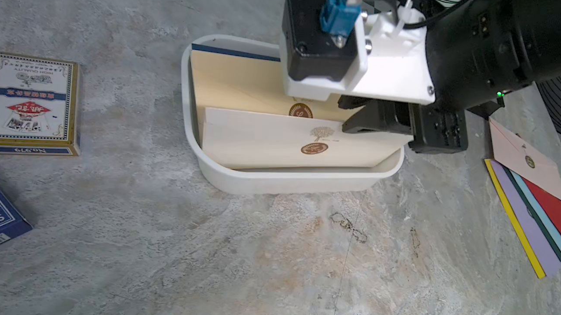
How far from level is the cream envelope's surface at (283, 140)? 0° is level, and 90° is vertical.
89°.
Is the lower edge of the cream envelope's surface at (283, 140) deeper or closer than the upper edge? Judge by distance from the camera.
Deeper.
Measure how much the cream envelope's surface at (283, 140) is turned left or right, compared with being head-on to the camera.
7° right.
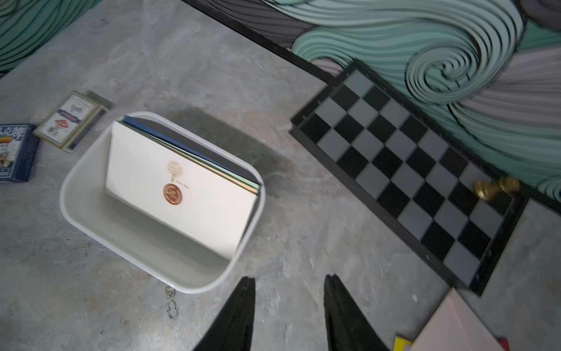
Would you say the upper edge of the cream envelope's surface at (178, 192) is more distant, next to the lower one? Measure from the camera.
No.
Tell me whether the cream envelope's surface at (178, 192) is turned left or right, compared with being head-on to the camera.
Left.
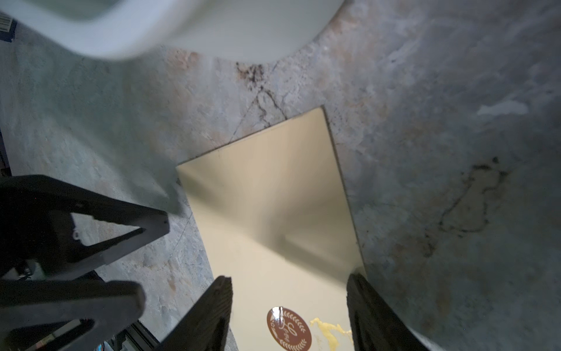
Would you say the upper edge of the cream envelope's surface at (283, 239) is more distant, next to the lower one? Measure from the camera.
No.
